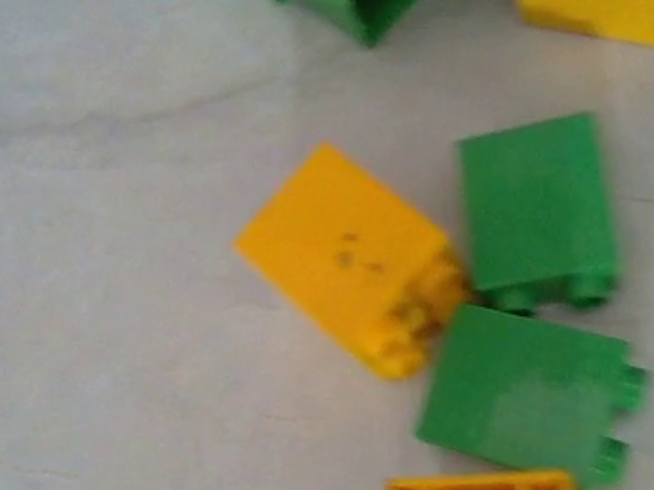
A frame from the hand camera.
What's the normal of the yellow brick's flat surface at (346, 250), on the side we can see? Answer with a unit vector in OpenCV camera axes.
(-0.35, -0.39, -0.85)
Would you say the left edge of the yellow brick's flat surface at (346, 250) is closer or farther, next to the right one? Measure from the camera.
farther
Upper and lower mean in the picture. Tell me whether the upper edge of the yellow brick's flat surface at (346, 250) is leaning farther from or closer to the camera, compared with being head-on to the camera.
farther
